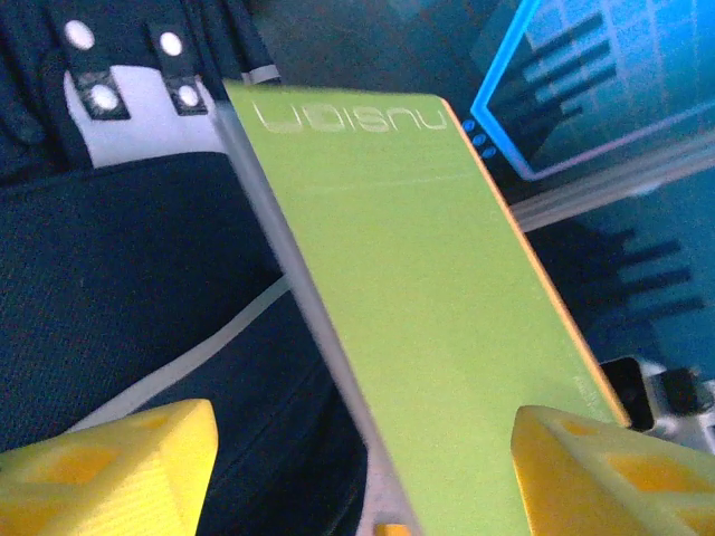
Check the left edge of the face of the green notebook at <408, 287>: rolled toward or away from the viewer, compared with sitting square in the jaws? toward
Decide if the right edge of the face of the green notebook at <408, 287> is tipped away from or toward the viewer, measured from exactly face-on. away
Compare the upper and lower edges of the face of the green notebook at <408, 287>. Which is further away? upper
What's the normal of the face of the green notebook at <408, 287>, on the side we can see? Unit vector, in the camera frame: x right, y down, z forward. [0.41, -0.40, -0.82]
